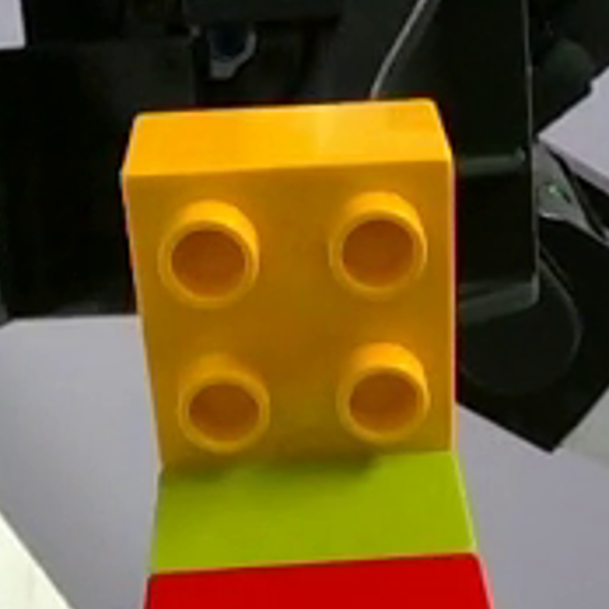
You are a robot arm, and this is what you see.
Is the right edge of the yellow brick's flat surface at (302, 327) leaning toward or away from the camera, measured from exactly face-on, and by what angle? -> 0 degrees
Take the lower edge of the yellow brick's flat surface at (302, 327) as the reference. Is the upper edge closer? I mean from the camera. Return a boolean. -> true
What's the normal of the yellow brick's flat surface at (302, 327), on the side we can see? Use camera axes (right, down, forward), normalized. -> x=-0.01, y=0.32, z=-0.95
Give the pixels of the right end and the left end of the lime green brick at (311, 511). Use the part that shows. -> (471, 502) and (149, 521)
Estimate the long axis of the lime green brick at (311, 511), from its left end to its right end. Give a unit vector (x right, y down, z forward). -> x=1.00, y=-0.07, z=-0.06
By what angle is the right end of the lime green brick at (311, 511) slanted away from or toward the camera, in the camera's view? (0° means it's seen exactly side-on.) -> 4 degrees toward
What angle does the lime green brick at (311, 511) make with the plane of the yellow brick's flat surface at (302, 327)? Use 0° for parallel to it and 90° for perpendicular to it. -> 2 degrees
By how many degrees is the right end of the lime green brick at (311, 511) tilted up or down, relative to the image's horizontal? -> 3 degrees up
